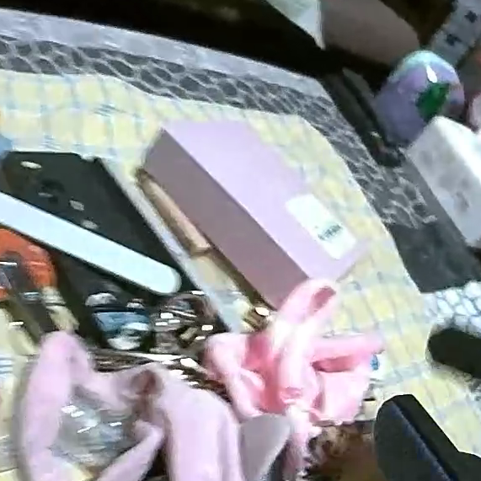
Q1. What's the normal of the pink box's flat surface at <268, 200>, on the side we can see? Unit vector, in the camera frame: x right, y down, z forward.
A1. (0.55, -0.66, -0.52)

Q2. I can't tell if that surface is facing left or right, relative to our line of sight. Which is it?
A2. right

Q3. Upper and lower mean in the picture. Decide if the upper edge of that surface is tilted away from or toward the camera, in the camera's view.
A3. away

